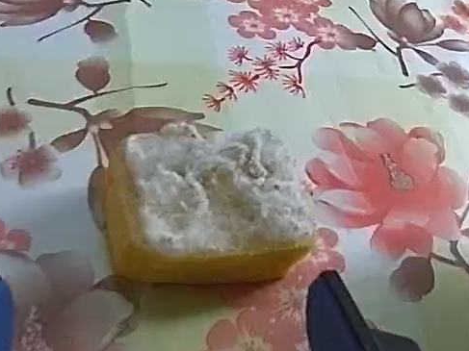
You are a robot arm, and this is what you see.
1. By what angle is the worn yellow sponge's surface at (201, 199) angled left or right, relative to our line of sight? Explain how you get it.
Normal (right, down, forward): x=0.24, y=-0.53, z=-0.82
Result: right by 13°
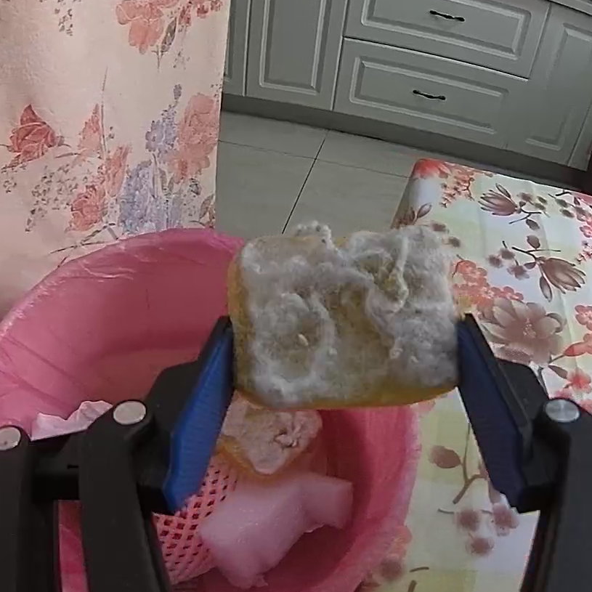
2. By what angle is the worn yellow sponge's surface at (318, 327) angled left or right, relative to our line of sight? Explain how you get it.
Normal (right, down, forward): x=-0.05, y=-0.18, z=-0.98
Result: 0°
